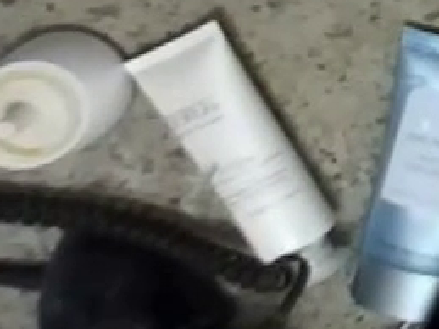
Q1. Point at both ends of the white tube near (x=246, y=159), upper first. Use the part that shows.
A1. (x=168, y=41) and (x=322, y=275)

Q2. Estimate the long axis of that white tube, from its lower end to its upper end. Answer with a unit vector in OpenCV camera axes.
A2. [-0.52, -0.86, 0.01]

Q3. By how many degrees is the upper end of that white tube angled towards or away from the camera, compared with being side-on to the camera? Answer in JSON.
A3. {"direction": "none", "degrees": 0}

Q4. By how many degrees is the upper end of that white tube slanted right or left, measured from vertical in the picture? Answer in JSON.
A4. {"direction": "left", "degrees": 33}

